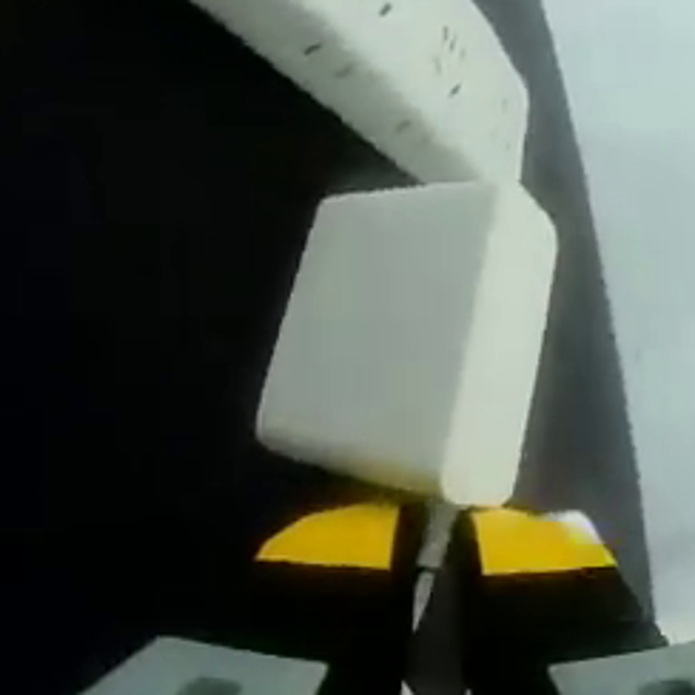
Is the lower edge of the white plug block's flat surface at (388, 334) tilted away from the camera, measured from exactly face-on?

nope

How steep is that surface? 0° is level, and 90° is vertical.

86°

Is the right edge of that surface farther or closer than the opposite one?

closer

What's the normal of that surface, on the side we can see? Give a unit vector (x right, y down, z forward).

(-0.53, -0.30, -0.80)

